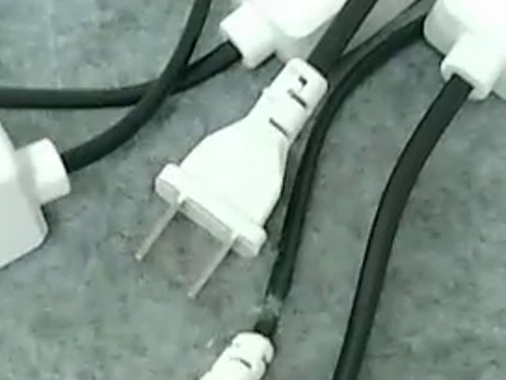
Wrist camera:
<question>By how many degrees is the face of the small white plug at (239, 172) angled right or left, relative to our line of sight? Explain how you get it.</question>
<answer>Normal (right, down, forward): [0.24, -0.37, -0.90]
Result: Right by 14°</answer>
